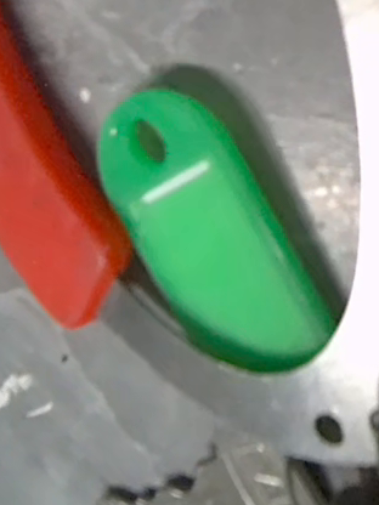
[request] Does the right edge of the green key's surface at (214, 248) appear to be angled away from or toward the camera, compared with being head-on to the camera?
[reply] toward the camera
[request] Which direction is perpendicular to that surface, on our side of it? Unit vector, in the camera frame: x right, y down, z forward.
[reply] [-0.55, 0.41, -0.73]
